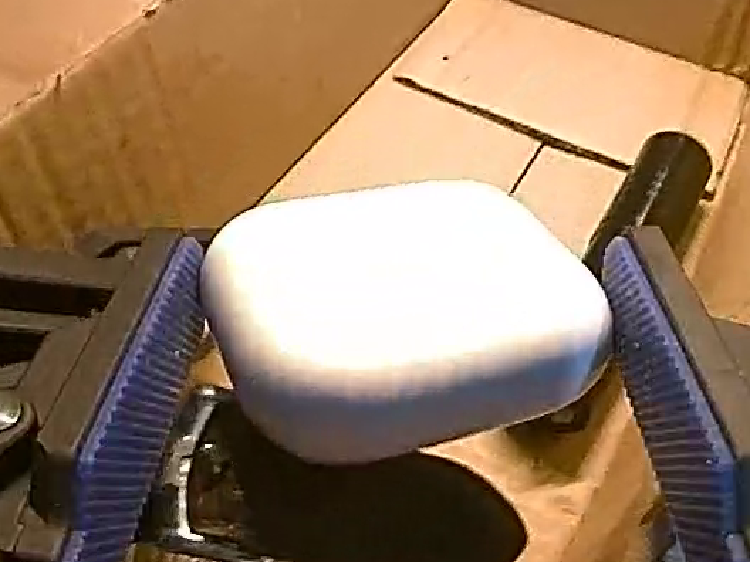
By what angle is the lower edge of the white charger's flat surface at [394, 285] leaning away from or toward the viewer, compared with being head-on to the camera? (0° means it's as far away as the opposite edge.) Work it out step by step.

Normal (right, down, forward): (-0.01, -0.61, -0.79)
Result: Toward by 37°

